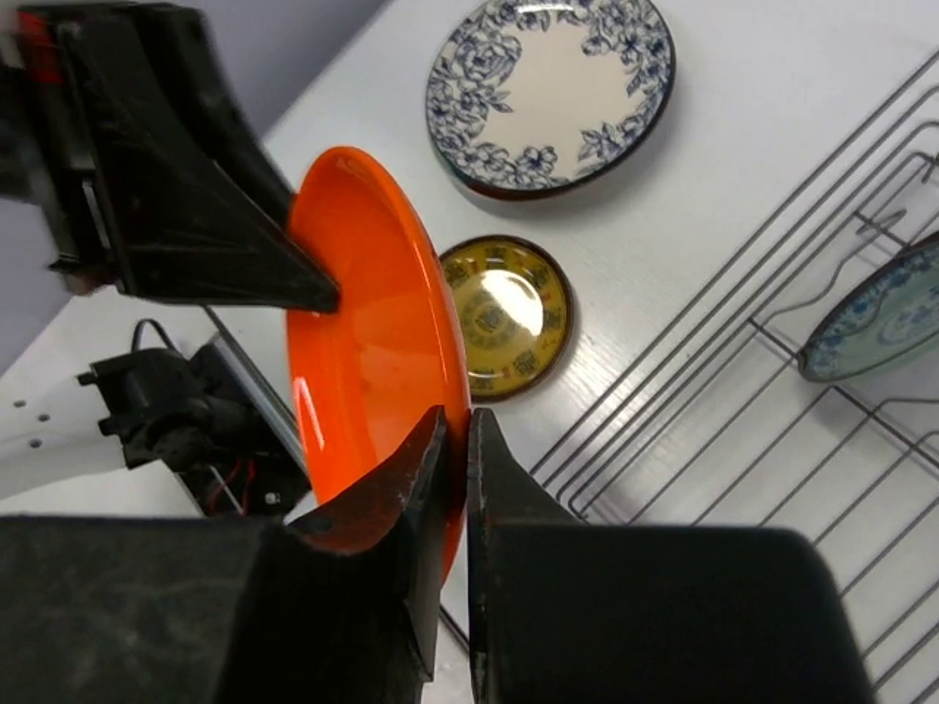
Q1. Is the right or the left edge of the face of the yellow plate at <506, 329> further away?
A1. The left edge

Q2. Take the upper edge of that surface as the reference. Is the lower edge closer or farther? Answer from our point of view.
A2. Closer

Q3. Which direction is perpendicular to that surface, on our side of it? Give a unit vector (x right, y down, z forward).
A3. (-0.31, -0.26, -0.92)

